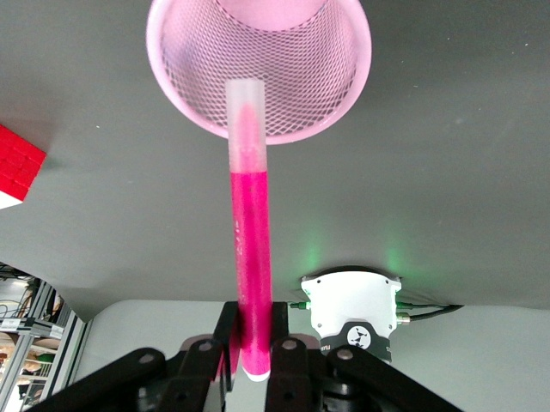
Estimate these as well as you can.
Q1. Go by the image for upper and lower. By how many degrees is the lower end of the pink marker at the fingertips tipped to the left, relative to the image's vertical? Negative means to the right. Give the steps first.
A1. Ends: lower x=256, y=380; upper x=245, y=79
Result: -2

